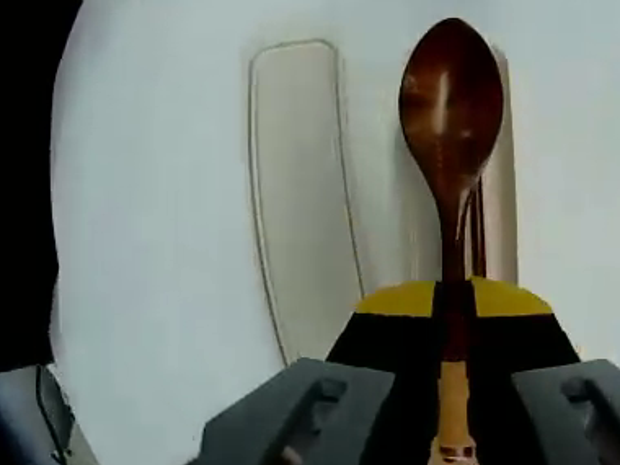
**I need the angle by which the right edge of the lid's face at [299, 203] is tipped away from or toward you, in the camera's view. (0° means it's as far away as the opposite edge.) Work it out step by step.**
Normal (right, down, forward): (-0.22, 0.05, -0.97)
Result: Toward by 14°.

